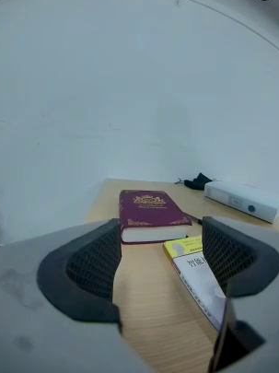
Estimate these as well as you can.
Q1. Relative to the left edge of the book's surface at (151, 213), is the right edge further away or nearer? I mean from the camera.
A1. Further away

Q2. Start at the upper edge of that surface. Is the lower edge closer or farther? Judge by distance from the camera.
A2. Closer

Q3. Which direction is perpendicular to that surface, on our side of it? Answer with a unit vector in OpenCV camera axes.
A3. [0.10, -0.95, -0.31]

